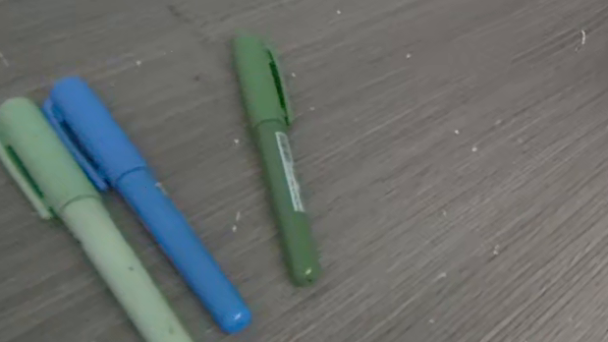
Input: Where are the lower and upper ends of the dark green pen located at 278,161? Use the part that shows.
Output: 304,285 and 251,33
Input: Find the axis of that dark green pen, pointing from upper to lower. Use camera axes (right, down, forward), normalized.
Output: [0.17, 0.78, -0.60]
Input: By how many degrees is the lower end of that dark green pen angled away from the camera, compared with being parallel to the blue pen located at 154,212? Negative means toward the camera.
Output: -2
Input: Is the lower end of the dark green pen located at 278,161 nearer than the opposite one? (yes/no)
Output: yes
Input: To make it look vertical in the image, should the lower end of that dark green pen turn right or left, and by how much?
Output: turn it 12 degrees left
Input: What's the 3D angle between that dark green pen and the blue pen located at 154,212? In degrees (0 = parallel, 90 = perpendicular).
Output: 20 degrees
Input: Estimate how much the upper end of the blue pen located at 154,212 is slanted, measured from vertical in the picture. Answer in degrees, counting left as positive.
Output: 39
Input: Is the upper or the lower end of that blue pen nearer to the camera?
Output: lower
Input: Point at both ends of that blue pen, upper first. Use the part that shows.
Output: 52,83 and 245,326
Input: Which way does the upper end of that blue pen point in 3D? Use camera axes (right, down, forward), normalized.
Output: [-0.50, -0.65, 0.56]
